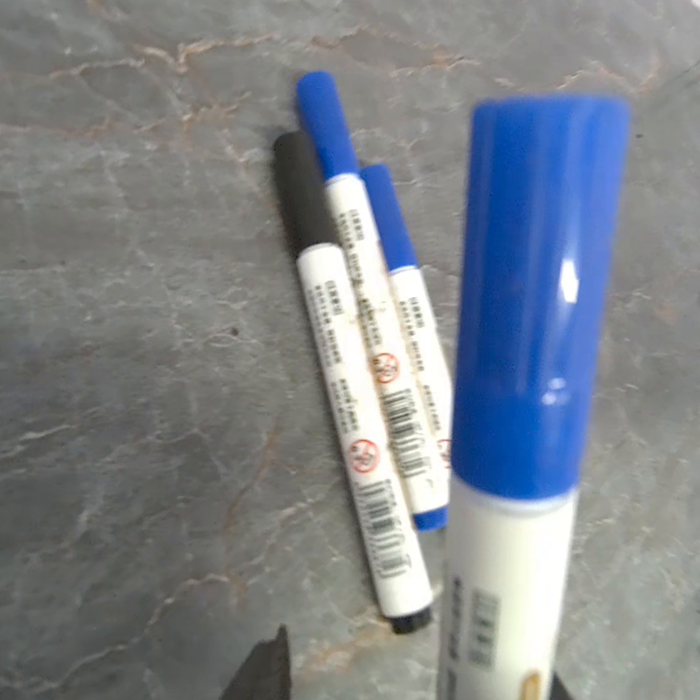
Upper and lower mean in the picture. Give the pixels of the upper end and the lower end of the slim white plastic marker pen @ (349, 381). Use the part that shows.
(286, 134) and (413, 630)
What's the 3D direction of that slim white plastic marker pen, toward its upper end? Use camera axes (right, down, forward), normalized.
(-0.26, -0.95, 0.18)
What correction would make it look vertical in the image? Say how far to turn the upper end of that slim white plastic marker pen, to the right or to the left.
turn it 14° right
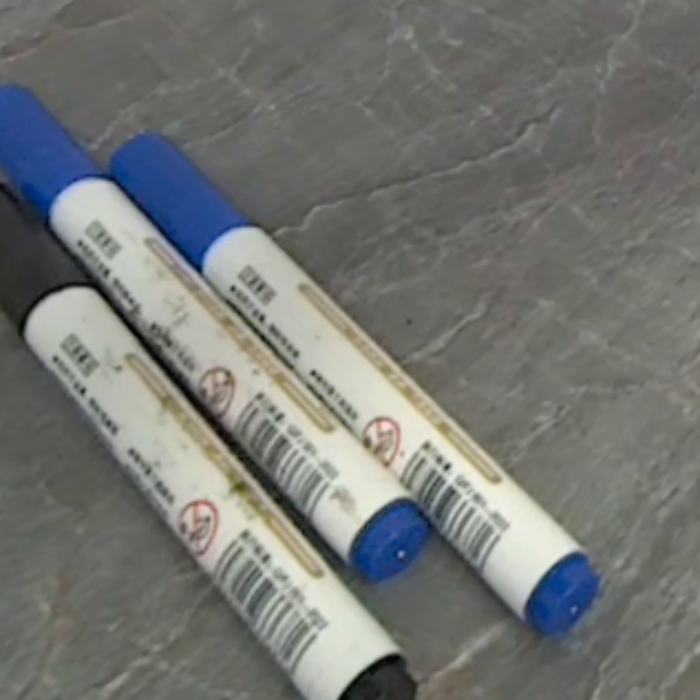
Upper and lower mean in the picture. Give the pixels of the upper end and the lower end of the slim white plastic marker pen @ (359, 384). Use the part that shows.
(125, 141) and (583, 616)
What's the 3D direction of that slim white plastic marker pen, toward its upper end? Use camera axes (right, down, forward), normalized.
(-0.58, -0.60, 0.55)
